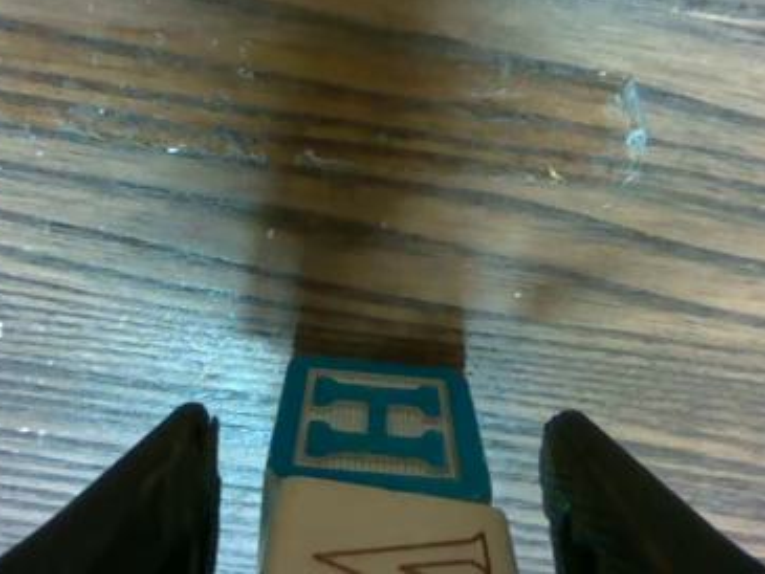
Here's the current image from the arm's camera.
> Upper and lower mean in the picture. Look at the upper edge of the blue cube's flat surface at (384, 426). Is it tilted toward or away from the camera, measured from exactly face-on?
away from the camera
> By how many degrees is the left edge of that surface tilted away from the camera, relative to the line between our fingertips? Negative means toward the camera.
-6
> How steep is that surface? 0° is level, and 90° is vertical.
89°
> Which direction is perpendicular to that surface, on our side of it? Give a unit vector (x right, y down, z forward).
x=0.09, y=-0.90, z=-0.42
